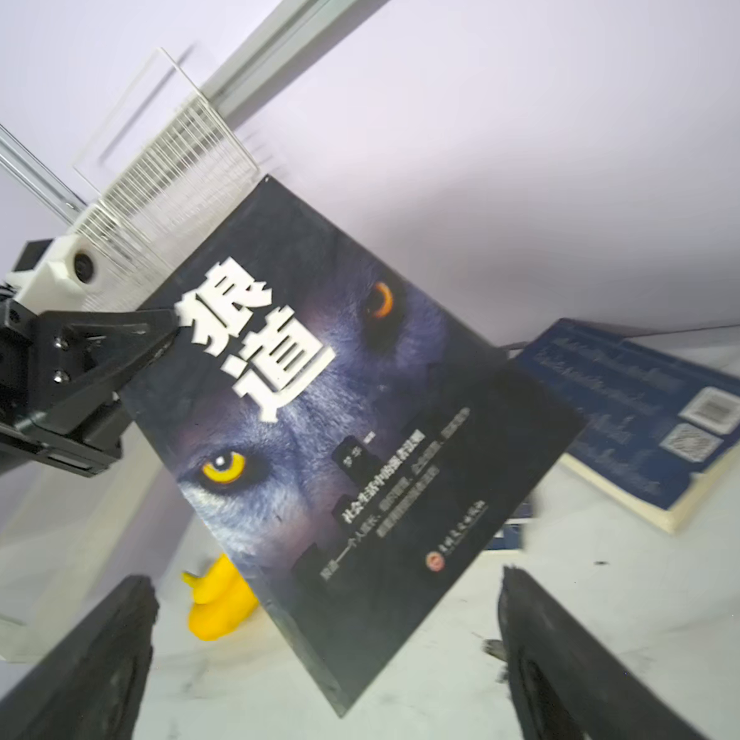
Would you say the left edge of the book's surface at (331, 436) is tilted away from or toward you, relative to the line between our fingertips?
away
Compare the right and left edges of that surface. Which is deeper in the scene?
left
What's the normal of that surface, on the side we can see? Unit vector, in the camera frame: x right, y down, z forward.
x=-0.11, y=-0.32, z=-0.94
